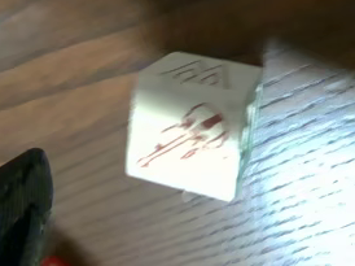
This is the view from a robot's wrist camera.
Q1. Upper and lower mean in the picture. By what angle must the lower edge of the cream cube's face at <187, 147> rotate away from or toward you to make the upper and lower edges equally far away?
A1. Turn it toward me by 26°

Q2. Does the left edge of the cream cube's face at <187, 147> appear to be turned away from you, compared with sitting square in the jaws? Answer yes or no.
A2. Yes

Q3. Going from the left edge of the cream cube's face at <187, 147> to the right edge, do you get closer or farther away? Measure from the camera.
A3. Closer

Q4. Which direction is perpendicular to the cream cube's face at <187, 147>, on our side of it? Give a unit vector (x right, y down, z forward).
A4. (-0.34, 0.39, -0.85)

